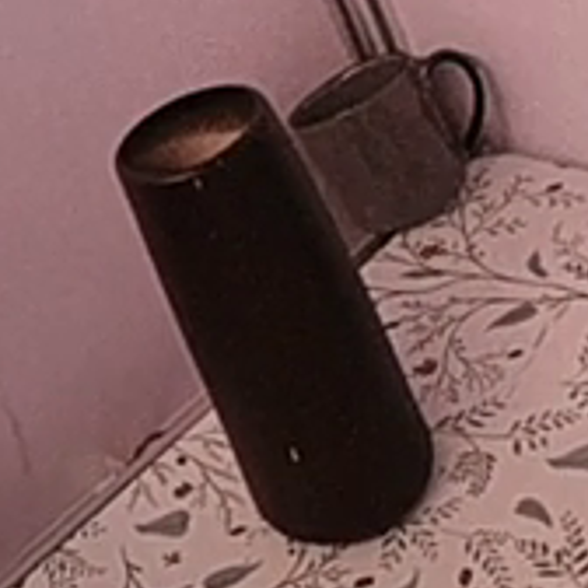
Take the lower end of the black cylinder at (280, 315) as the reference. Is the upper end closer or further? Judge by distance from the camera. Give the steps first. Ends: upper (183, 96); lower (363, 540)
Axis, lower to upper (right, down, forward): x=-0.31, y=-0.80, z=-0.51
Result: Closer
